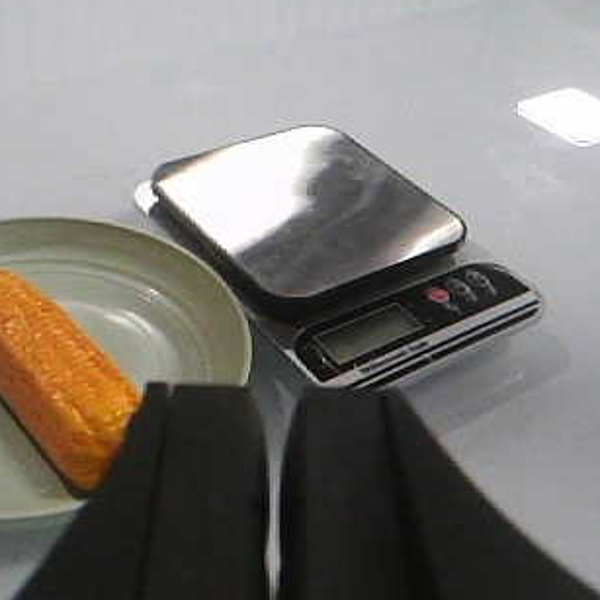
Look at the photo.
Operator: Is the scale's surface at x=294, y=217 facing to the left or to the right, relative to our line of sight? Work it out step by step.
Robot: Normal (right, down, forward): x=0.12, y=-0.77, z=-0.62
Result: Right.
